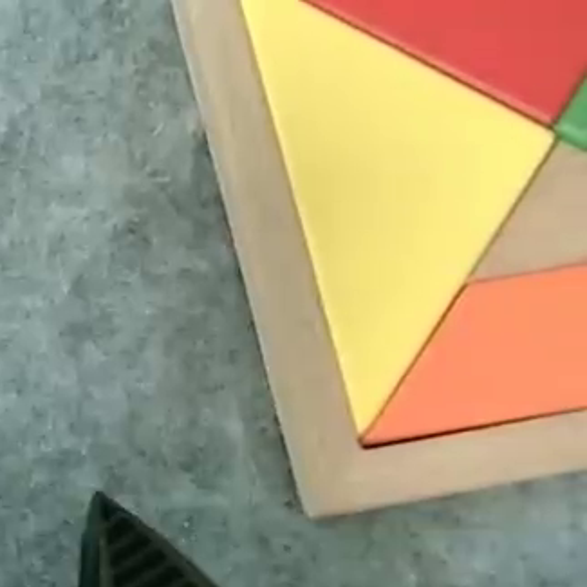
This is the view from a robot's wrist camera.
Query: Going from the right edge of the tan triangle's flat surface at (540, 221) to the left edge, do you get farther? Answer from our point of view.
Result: Nope
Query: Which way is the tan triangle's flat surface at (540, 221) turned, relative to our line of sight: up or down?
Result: Up
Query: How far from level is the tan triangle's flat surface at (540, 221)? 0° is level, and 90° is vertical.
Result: 1 degree
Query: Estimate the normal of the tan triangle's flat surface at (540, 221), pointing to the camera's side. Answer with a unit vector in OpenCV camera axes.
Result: x=0.21, y=-0.33, z=-0.92
